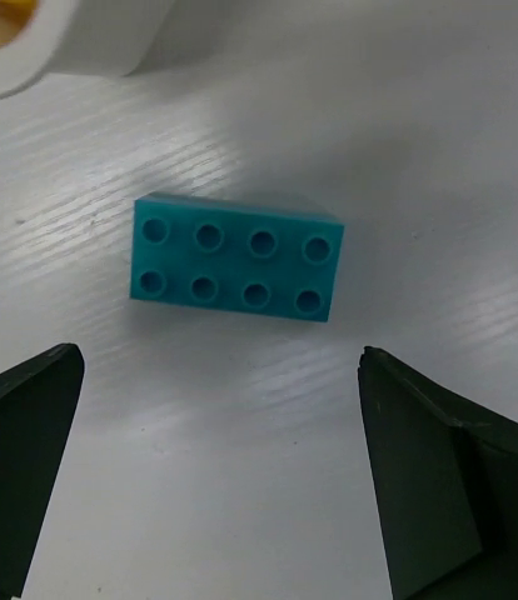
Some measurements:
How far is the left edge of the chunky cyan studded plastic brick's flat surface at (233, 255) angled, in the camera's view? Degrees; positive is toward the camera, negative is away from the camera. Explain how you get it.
Normal (right, down, forward): [0.00, 0.30, -0.95]
Result: -3

